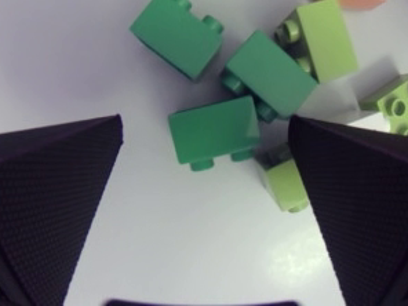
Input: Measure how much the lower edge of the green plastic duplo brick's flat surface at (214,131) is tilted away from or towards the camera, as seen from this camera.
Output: Away by 5°.
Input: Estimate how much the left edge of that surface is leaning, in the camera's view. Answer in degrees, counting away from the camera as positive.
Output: -2
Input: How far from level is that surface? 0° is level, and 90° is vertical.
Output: 0°.
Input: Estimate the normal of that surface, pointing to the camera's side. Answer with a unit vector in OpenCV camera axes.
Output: (0.00, 0.16, -0.99)
